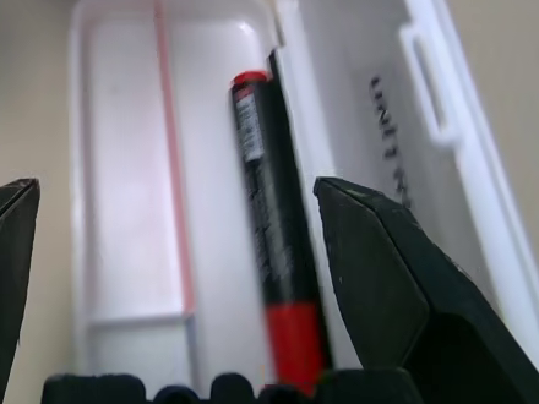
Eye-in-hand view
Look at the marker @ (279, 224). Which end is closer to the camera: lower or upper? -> Lower
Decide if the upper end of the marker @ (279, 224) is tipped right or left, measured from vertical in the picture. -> Left
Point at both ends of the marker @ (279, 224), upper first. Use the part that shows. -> (253, 70) and (308, 393)
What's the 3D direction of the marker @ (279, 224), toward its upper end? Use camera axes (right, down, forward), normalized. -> [-0.15, -0.96, 0.24]
